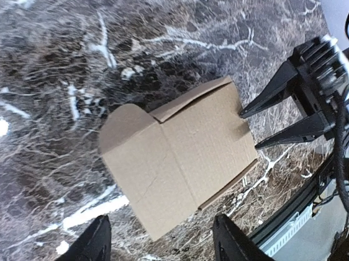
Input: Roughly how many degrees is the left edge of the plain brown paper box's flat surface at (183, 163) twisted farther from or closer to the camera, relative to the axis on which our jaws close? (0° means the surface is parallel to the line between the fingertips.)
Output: 26 degrees closer
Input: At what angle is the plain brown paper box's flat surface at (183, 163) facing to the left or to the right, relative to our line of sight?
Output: 32 degrees right
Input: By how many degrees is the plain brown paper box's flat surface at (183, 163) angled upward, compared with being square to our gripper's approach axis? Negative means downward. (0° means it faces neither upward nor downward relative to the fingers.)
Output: 25
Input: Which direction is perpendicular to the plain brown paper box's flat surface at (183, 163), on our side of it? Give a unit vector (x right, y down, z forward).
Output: (0.49, 0.05, -0.87)
